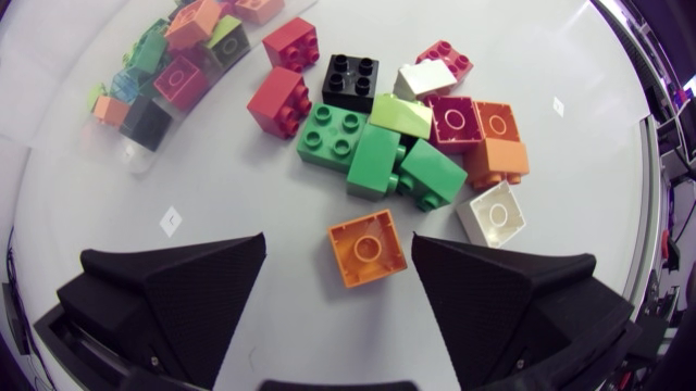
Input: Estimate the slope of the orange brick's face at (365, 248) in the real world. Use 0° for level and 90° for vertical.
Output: 6°
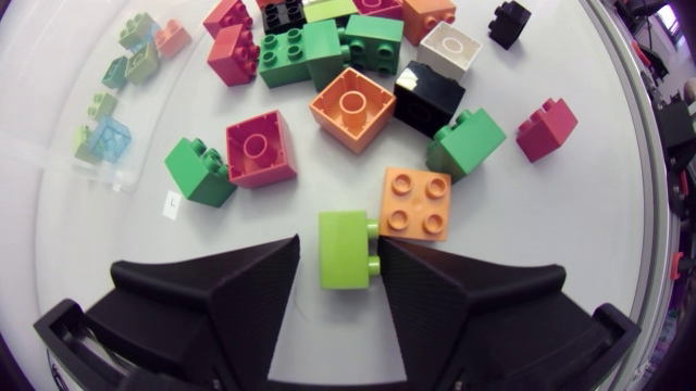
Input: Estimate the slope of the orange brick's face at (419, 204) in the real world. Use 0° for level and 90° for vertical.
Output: 2°
